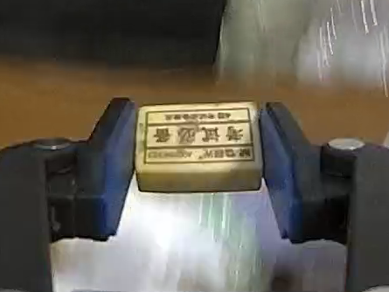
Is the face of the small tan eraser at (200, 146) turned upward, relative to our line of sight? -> yep
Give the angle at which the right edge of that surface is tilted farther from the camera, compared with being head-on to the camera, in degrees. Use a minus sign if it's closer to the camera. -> -3
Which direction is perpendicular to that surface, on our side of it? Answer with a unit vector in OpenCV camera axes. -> (-0.06, -0.53, -0.84)
